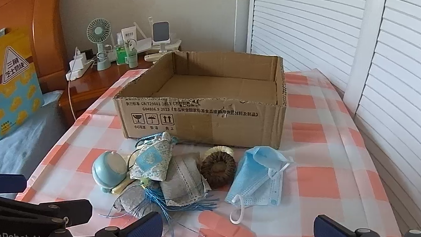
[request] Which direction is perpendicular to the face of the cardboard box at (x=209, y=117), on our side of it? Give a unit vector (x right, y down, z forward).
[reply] [-0.20, 0.53, -0.82]
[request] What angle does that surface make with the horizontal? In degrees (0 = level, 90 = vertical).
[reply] 90 degrees
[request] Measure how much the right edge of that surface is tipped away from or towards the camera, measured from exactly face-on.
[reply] towards the camera by 14 degrees
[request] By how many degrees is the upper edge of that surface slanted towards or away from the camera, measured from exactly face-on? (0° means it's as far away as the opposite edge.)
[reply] towards the camera by 33 degrees
